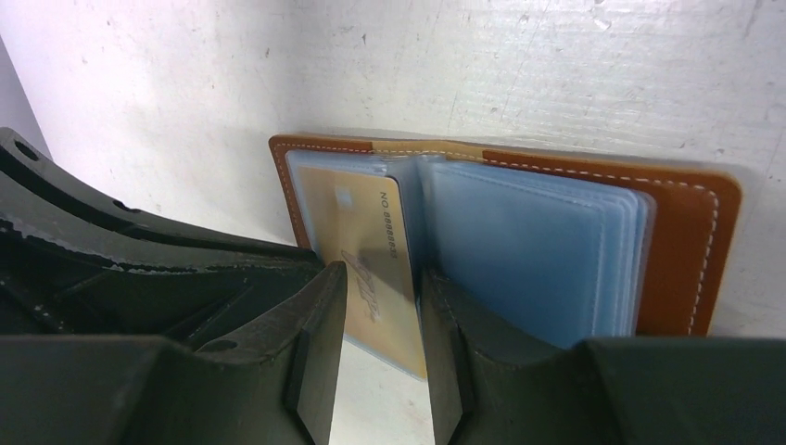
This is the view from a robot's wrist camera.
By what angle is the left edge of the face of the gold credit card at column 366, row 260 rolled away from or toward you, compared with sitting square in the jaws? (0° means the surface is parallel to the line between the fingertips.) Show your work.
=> Normal (right, down, forward): (-0.67, 0.40, -0.62)
Line between the fingertips: (1.00, 0.00, 0.01)
Result: 43 degrees away
